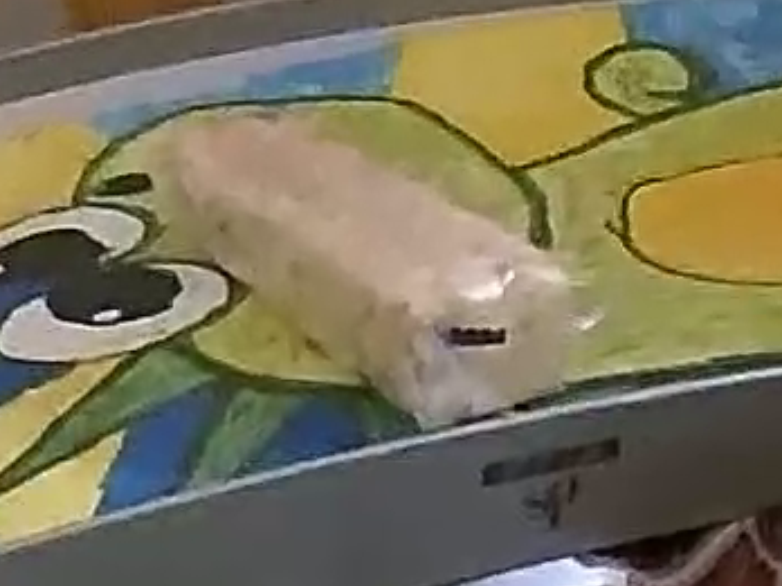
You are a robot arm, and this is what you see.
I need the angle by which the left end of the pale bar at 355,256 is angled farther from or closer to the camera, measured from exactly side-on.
farther by 53 degrees
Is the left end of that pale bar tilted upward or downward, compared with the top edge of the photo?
up
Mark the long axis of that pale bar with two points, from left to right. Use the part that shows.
160,119 and 545,401
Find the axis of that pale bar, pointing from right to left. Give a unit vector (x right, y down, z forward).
[-0.50, -0.40, 0.77]
